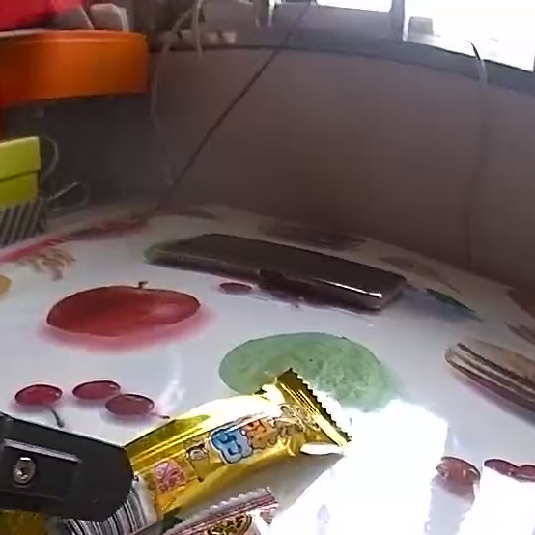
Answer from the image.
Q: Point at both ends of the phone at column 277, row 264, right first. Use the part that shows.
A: column 402, row 297 and column 150, row 243
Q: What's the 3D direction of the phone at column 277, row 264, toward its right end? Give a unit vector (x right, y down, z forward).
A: x=0.88, y=0.18, z=-0.44
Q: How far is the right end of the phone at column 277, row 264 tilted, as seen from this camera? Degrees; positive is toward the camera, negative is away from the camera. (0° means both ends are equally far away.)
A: 26
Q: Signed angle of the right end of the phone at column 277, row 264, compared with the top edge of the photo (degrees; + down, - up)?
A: 12
